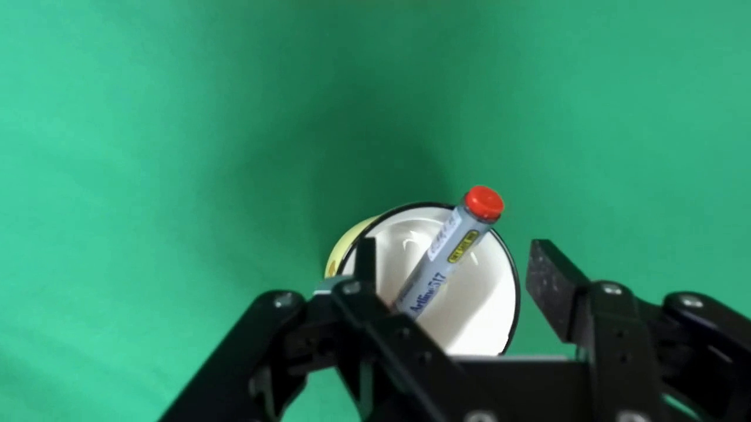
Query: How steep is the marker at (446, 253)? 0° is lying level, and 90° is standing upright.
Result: 36 deg
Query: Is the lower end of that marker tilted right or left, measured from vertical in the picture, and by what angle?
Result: left by 36 deg
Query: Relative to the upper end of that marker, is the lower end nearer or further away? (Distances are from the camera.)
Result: further away
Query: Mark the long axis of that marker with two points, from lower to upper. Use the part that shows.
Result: (400, 315) and (493, 190)
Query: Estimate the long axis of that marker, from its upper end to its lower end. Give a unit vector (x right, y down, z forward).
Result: x=-0.44, y=0.75, z=0.48
